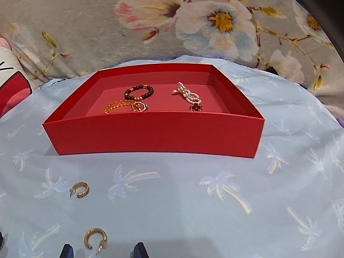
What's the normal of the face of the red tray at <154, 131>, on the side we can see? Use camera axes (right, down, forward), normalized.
[0.01, 0.53, -0.85]
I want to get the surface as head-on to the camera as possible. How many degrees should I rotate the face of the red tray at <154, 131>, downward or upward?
turn it 33 degrees up
